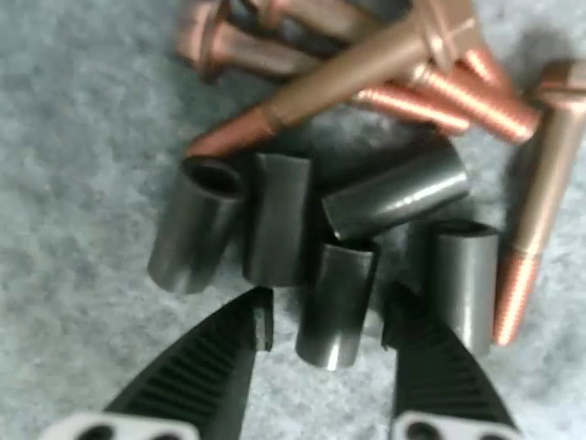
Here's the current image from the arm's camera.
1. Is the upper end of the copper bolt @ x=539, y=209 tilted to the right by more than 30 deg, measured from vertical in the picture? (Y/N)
N
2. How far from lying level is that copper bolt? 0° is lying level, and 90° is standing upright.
4 deg
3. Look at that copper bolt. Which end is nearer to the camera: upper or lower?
Upper
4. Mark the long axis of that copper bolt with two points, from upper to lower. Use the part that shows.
x=579, y=60 and x=500, y=344
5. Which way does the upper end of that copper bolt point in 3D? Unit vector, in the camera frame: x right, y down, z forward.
[0.09, -0.95, -0.31]
